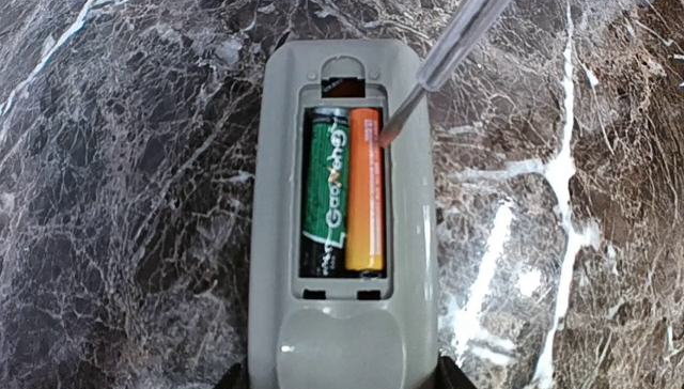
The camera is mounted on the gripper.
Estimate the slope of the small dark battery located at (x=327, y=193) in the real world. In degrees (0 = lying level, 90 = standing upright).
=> 2 deg
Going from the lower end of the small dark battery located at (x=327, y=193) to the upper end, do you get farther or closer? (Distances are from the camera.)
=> Farther
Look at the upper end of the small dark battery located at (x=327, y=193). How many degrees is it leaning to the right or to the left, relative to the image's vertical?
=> 5 deg to the right
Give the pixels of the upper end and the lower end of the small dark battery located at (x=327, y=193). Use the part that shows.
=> (x=334, y=107) and (x=319, y=278)
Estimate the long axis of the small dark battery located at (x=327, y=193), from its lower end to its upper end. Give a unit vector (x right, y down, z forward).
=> (0.08, -0.97, 0.22)
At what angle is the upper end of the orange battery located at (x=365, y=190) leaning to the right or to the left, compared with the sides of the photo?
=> 1 deg to the left
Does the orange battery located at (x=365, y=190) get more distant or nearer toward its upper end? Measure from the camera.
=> More distant
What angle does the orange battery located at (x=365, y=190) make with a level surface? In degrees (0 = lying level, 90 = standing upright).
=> 1 deg
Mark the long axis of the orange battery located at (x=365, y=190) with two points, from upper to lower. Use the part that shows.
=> (x=364, y=109) and (x=366, y=271)
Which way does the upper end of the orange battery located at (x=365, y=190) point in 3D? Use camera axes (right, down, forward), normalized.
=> (0.00, -0.97, 0.24)
